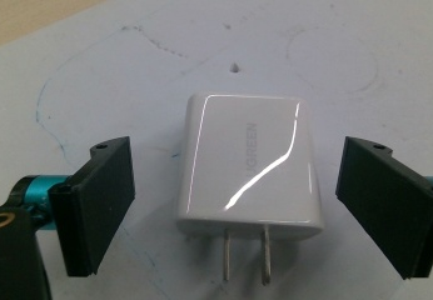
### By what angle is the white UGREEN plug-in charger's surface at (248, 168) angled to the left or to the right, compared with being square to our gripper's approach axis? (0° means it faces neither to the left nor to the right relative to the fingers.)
right by 1°

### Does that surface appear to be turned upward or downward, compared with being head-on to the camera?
up

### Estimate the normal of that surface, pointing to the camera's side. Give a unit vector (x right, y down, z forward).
[0.02, -0.40, -0.91]

